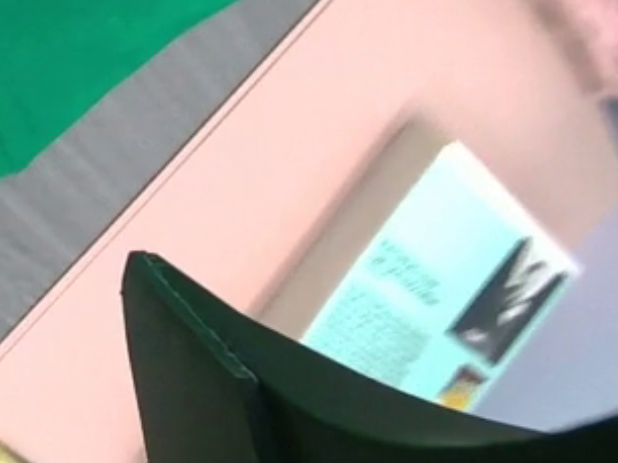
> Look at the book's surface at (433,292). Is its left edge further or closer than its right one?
closer
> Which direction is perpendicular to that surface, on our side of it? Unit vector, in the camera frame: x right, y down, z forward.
x=0.62, y=0.38, z=-0.69
